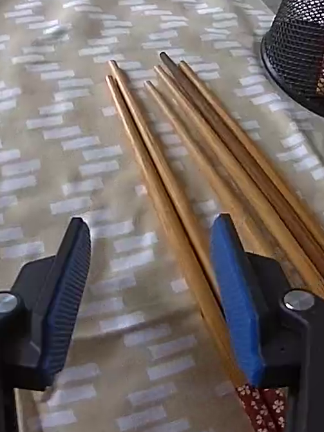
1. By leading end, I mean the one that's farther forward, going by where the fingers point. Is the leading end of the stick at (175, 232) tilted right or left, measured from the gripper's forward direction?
left
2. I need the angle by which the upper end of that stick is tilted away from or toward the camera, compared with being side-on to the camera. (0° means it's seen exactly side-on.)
21° away
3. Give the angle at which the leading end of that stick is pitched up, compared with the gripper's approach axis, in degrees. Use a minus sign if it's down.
39
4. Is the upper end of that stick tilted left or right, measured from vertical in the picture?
left
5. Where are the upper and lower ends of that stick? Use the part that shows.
(108, 77) and (242, 385)
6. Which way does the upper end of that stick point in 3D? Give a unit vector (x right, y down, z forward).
x=-0.36, y=-0.86, z=0.35
